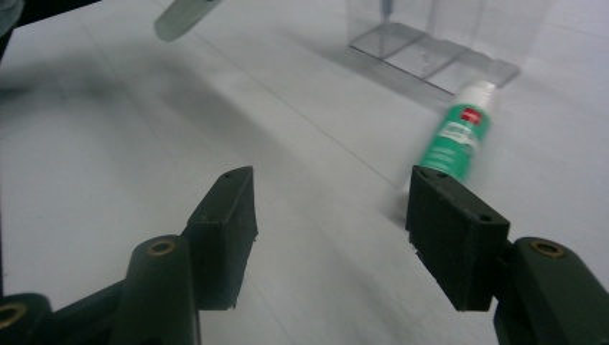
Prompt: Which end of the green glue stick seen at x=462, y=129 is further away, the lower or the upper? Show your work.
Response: Ends: lower x=441, y=173; upper x=485, y=81
Axis, upper to lower (right, down, forward): x=-0.54, y=0.69, z=-0.48
Result: upper

